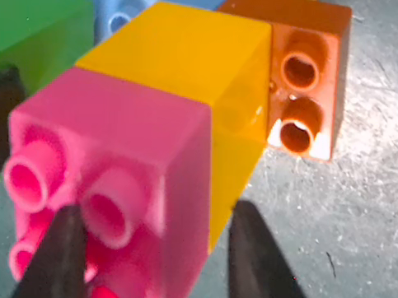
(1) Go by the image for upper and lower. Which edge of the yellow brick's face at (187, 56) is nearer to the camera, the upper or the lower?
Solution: Lower
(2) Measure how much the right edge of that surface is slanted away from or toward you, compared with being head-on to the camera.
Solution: 6° away
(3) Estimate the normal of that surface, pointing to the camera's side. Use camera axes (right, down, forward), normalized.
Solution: x=0.06, y=-0.80, z=-0.60
